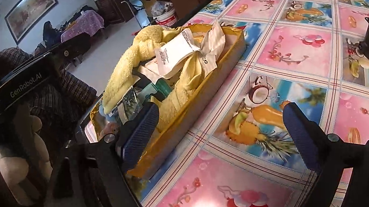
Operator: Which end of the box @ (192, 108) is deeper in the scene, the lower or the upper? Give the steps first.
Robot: Ends: upper (247, 34); lower (137, 180)
Axis, lower to upper (right, down, forward): x=0.60, y=-0.76, z=0.25
Result: the upper end
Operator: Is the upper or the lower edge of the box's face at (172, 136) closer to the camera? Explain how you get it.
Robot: Normal (right, down, forward): x=0.73, y=0.43, z=-0.54
Result: the upper edge
